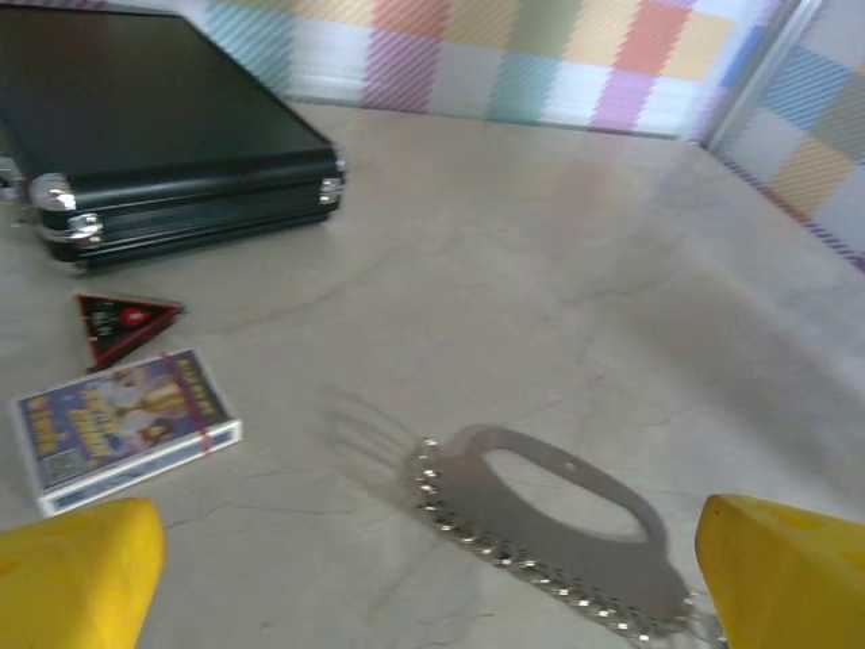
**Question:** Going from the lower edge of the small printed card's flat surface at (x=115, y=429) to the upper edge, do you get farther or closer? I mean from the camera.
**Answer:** Farther

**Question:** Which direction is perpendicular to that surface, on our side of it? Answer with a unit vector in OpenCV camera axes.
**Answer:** x=0.24, y=-0.70, z=-0.68

